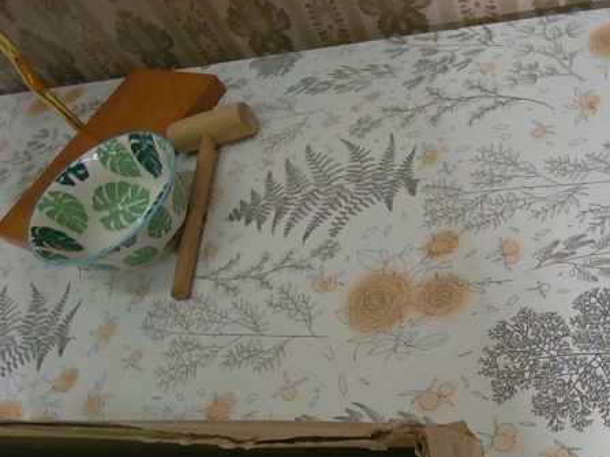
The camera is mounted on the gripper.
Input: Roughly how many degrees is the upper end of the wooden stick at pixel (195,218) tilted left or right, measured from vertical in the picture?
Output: 11° right
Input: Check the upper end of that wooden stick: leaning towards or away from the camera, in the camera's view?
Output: away
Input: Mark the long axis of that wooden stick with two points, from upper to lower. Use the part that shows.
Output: (211,136) and (179,299)
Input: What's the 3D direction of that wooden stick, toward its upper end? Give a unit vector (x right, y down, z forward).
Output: x=0.07, y=-0.80, z=0.60
